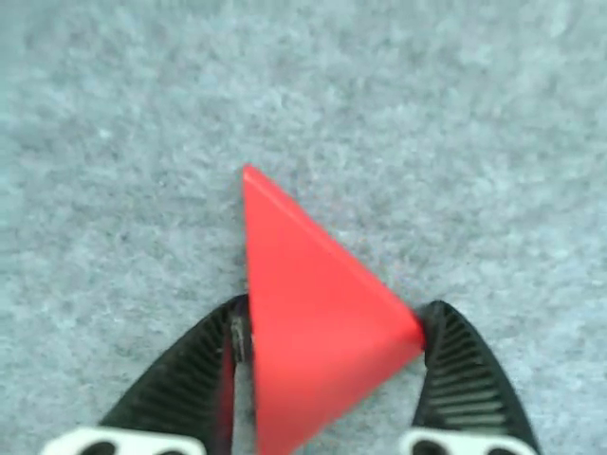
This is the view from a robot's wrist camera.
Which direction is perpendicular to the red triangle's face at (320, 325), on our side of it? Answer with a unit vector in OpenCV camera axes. (-0.04, 0.28, -0.96)
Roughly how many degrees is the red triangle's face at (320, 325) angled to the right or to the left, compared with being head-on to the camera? 0°.
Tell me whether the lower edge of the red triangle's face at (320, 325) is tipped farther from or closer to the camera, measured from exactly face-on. Farther from the camera.
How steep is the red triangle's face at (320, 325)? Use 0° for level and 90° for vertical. 7°.
